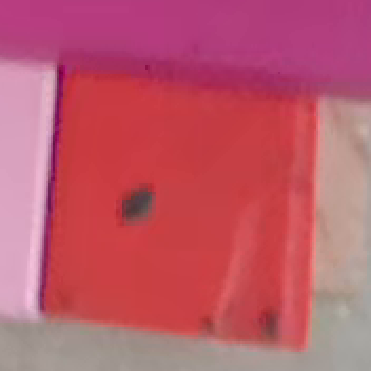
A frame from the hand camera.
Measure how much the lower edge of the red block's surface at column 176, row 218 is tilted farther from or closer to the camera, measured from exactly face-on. 5 degrees closer
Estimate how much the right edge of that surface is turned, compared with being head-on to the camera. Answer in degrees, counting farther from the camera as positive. 1
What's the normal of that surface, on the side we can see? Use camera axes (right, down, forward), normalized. (0.02, -0.11, -0.99)
